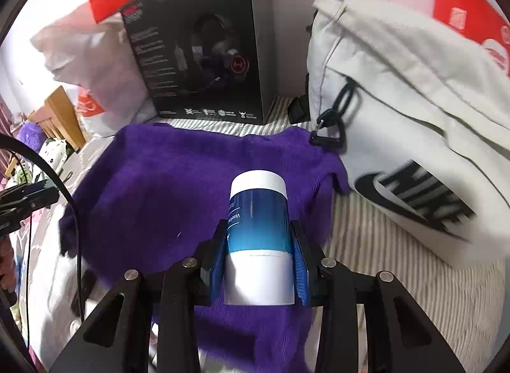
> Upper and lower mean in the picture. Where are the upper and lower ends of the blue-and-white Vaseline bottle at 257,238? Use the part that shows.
257,170 and 257,306
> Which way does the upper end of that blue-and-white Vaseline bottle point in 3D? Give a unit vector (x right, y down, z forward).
(0.01, -0.84, 0.54)
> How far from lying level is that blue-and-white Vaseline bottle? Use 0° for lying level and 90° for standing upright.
2°
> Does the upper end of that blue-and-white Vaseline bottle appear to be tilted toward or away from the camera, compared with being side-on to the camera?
away
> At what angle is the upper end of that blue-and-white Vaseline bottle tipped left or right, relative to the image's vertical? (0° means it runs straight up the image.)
0°
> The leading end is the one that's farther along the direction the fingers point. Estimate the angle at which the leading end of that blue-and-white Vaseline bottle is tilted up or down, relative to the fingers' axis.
39° up
